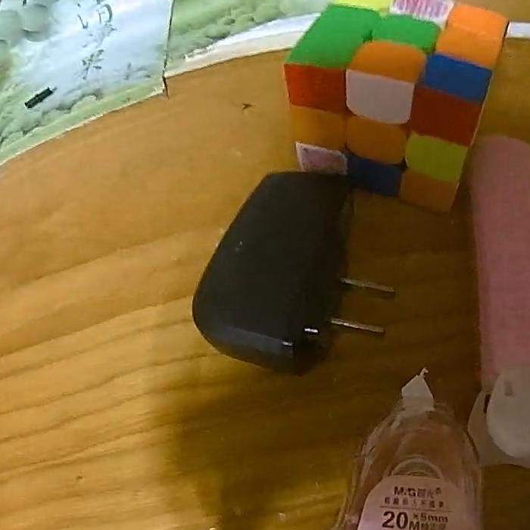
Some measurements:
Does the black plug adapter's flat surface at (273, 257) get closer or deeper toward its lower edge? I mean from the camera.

closer

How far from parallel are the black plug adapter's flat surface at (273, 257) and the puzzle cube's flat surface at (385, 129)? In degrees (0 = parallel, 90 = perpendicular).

89°

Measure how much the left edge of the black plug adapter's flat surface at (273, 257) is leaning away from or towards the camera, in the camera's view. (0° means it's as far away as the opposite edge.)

away from the camera by 11°

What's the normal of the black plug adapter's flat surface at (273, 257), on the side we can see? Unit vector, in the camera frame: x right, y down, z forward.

(-0.18, -0.49, -0.85)

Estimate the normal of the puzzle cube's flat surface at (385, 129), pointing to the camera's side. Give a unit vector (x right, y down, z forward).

(-0.38, 0.85, -0.38)

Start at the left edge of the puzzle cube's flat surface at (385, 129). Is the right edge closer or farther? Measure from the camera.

closer

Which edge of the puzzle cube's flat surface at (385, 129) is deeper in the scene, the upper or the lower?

the lower edge

